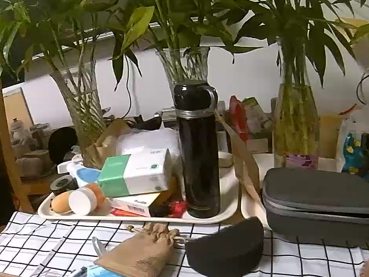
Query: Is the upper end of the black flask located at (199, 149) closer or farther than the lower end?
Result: Closer.
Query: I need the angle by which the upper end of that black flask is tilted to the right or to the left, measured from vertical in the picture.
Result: Left by 4°.
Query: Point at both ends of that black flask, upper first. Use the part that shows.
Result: (192, 81) and (202, 218)
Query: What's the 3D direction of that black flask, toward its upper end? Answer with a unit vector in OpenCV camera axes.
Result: (-0.08, -0.93, -0.35)
